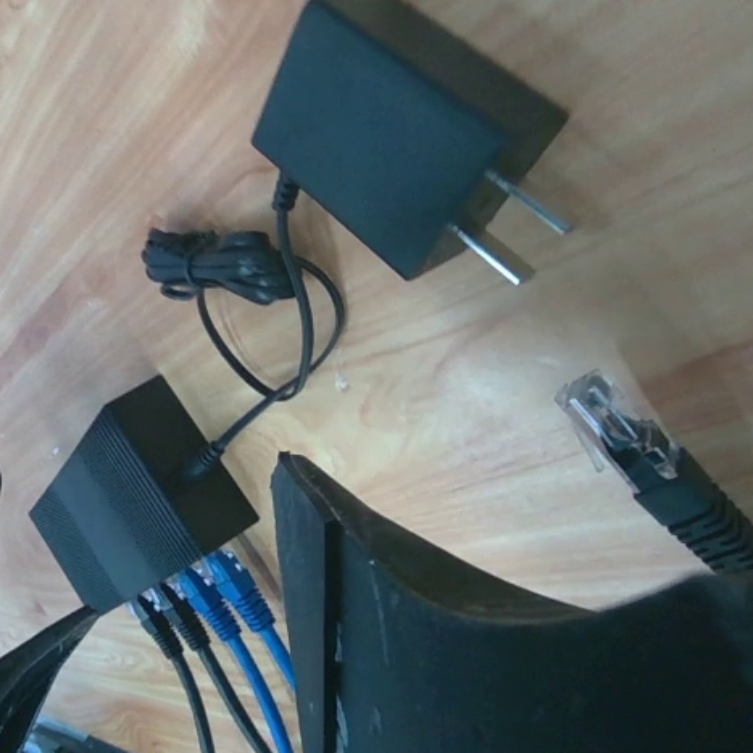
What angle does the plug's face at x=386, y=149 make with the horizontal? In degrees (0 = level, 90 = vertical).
2°
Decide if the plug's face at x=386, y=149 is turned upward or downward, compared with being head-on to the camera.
Down
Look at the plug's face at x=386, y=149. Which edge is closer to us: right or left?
Right
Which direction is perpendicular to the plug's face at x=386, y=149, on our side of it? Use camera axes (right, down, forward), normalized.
(-0.54, 0.37, -0.76)
